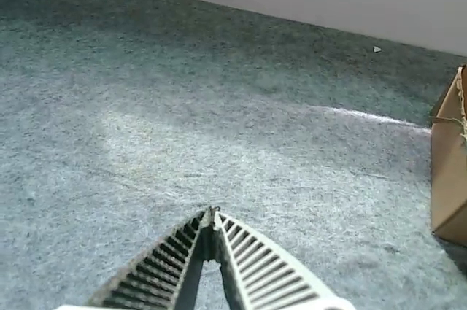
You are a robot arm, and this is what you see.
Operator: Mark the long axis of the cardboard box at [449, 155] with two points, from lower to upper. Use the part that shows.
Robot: [445, 242] and [452, 67]
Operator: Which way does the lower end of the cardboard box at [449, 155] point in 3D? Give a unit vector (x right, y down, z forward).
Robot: (-0.37, 0.75, -0.54)
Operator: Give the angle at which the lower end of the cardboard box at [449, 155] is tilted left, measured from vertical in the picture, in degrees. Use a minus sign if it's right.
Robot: 2
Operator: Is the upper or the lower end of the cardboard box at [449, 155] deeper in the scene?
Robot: the upper end
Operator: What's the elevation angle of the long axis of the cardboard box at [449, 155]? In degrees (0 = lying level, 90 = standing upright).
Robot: 8°
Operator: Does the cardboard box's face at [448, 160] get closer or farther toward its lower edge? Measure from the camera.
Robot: closer
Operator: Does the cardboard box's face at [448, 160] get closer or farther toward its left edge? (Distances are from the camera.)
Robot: farther
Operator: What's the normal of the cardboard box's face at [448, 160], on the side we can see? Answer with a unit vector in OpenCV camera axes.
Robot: (-0.93, -0.30, 0.23)
